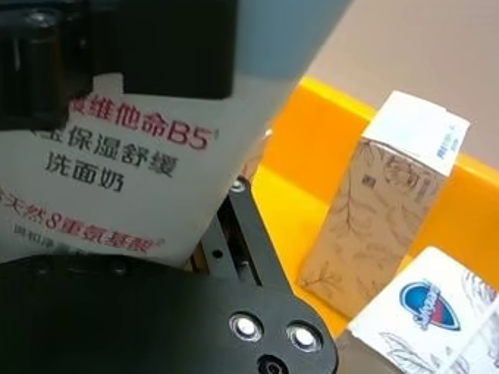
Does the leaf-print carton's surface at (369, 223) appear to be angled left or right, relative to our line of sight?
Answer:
Left.
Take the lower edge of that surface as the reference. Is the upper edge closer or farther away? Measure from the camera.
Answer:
Closer.
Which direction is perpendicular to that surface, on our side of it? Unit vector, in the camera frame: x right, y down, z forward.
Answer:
x=-0.46, y=0.44, z=-0.77
